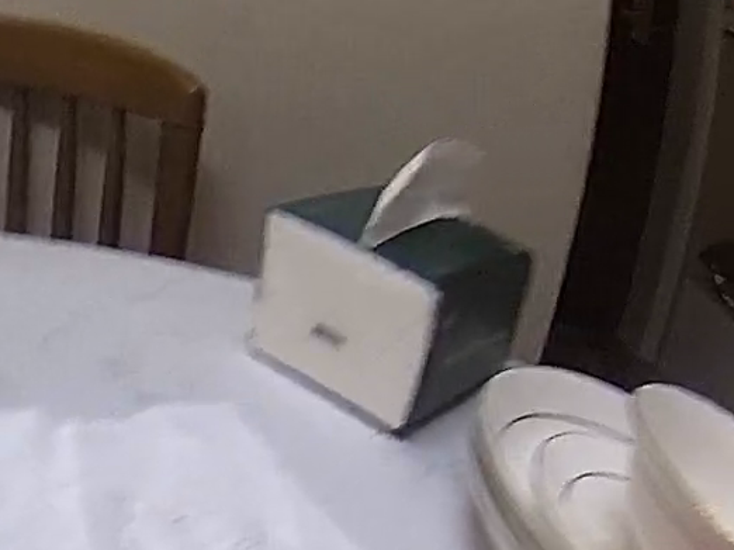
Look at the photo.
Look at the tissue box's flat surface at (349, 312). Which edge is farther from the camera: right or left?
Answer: Left.
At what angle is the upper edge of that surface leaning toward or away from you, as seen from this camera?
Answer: Toward by 13°.
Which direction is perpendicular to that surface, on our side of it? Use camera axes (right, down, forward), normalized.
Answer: (-0.44, 0.17, -0.88)
